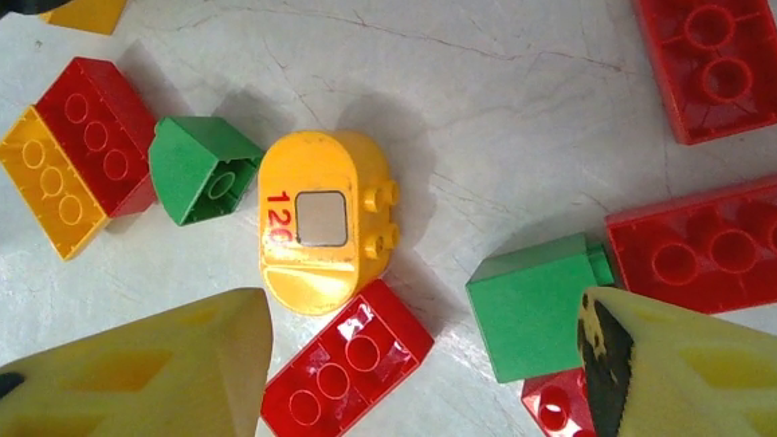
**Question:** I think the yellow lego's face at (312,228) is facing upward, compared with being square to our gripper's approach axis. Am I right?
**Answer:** yes

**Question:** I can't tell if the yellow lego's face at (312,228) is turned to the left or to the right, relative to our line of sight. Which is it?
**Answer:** left

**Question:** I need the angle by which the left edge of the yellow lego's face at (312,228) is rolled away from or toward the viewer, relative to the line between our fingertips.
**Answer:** 16 degrees away

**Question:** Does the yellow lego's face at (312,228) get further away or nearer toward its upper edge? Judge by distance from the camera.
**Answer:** nearer

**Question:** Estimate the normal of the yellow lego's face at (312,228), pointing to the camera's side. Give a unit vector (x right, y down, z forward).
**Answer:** x=-0.33, y=0.16, z=-0.93

